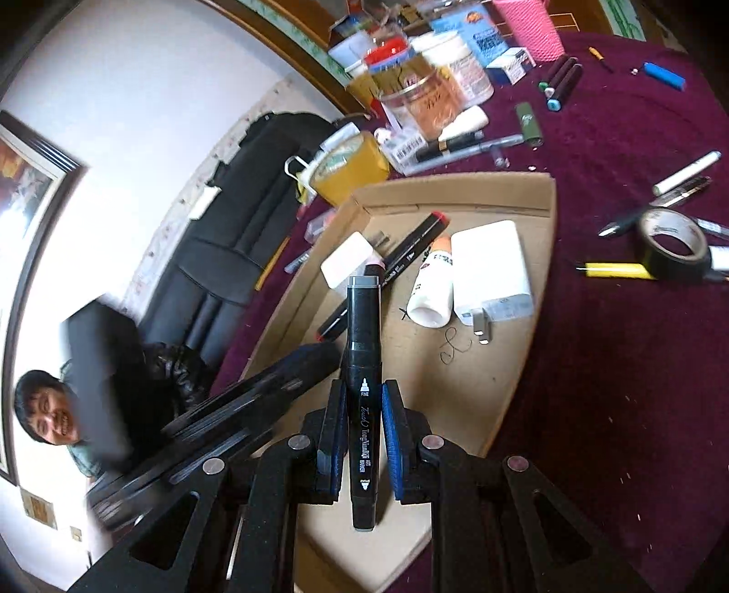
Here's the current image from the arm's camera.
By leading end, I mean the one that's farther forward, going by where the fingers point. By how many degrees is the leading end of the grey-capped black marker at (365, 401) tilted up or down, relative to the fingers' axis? 71° up
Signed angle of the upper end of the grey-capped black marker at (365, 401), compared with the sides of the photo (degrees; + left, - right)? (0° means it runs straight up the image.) 0
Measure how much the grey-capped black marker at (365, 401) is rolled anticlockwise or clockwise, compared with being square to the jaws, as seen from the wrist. 0°
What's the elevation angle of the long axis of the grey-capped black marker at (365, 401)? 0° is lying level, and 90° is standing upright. 21°
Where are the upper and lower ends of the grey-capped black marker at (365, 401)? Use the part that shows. (364, 268) and (364, 531)
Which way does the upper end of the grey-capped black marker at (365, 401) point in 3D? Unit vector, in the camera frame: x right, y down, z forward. [0.00, -0.99, 0.14]
